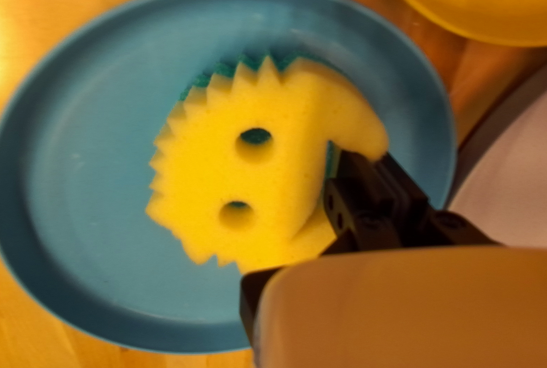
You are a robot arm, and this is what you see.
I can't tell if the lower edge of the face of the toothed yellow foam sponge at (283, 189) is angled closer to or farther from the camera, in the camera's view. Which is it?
farther
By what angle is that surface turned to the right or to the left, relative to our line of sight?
10° right
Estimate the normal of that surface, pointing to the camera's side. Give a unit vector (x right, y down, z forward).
x=0.13, y=0.47, z=-0.87
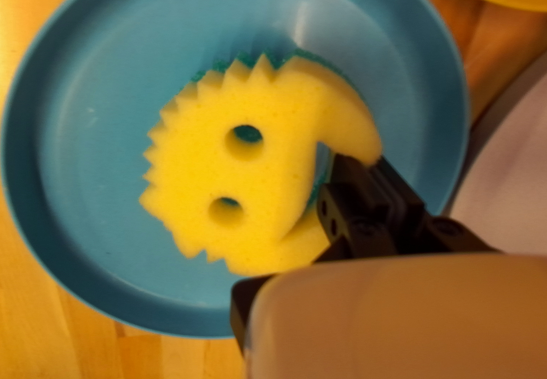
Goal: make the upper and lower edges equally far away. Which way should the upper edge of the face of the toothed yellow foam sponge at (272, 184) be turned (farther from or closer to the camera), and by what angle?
turn it 26° farther from the camera
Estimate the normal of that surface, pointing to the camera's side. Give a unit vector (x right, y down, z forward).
x=0.04, y=0.44, z=-0.89
